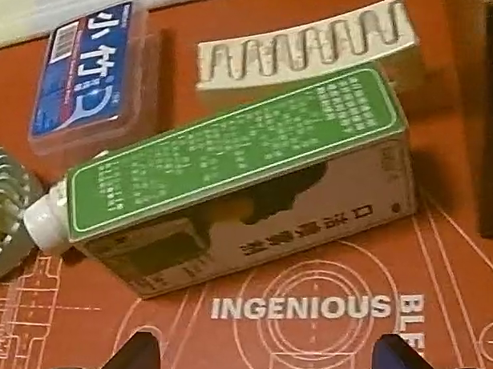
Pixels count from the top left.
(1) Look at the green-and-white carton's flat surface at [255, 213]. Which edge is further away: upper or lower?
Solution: lower
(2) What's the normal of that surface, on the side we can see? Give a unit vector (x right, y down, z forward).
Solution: (0.18, 0.79, -0.59)
